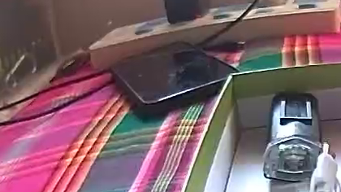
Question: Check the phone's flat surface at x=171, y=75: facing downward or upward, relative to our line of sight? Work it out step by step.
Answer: Normal (right, down, forward): (-0.23, -0.92, -0.33)
Result: up

